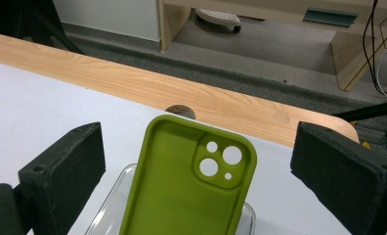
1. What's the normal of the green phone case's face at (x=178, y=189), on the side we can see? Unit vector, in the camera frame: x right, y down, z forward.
[-0.11, 0.00, -0.99]
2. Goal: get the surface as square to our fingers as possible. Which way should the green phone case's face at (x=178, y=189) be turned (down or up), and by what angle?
turn it 18 deg down
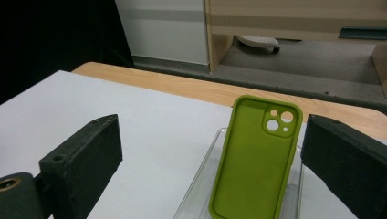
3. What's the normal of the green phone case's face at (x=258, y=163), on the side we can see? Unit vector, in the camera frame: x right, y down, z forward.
[-0.34, -0.14, -0.93]
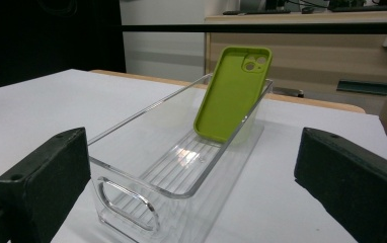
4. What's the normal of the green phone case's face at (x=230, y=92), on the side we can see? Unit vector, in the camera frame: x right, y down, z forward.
[-0.27, -0.41, -0.87]
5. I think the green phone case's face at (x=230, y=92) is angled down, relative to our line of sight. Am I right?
no
